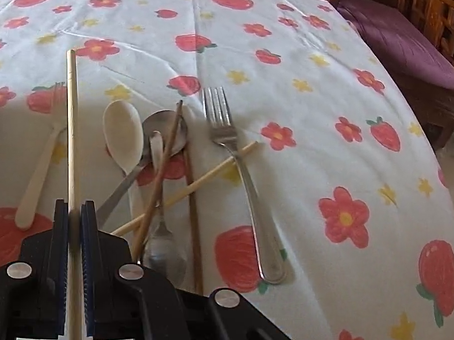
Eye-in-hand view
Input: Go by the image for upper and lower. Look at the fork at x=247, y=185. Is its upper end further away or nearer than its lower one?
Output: further away
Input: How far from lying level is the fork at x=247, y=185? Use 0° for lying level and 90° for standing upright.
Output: 1°
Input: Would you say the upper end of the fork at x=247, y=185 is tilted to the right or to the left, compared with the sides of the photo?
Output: left
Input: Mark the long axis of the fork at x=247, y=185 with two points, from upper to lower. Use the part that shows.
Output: x=204, y=90 and x=278, y=283
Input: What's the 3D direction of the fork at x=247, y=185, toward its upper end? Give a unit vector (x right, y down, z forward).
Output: [-0.32, -0.78, 0.54]
